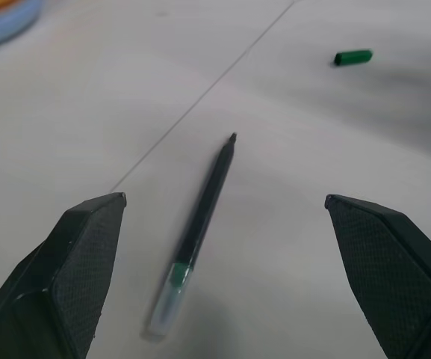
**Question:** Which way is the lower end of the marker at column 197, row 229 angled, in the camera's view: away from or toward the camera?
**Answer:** Toward.

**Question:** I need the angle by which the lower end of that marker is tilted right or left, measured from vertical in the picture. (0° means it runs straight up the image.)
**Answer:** 21 degrees left.

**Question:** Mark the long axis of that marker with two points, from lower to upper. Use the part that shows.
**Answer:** column 156, row 335 and column 234, row 133

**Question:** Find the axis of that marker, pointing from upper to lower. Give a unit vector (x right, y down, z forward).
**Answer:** [-0.30, 0.76, -0.58]

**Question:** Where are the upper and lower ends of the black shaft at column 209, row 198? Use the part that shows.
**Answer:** column 235, row 133 and column 182, row 265

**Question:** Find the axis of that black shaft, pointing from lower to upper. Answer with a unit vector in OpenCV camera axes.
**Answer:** [0.30, -0.74, 0.61]

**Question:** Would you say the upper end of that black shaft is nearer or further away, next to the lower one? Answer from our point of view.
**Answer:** Further away.

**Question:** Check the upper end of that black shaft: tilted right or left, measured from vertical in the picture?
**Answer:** Right.

